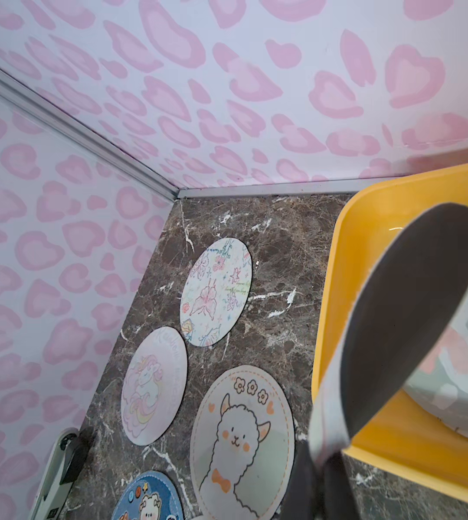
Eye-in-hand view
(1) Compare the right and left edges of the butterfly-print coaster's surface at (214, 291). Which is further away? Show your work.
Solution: Normal (right, down, forward): x=-0.70, y=-0.36, z=-0.62
Result: Left
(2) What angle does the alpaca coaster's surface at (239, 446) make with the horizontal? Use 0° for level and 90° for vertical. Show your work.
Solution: Normal (right, down, forward): x=-0.69, y=-0.35, z=-0.63
Up: x=-0.70, y=-0.36, z=-0.61
Result: 1°
